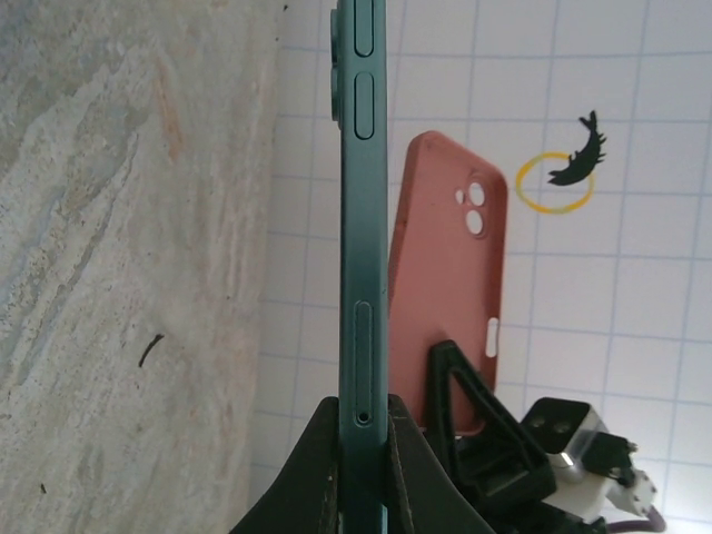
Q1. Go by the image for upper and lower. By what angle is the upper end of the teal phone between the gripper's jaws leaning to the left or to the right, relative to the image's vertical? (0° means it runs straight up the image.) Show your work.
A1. Ends: upper (363,0); lower (365,533)
Result: 0 deg

